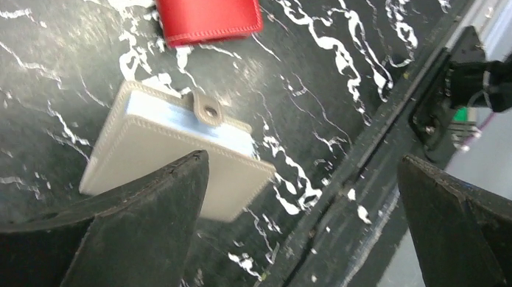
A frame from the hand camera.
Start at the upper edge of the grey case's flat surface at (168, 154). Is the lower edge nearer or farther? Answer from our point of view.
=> Farther.
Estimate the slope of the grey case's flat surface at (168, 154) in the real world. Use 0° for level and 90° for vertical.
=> 36 deg.
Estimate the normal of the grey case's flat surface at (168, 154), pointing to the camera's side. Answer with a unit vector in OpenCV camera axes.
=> [0.15, 0.65, -0.74]
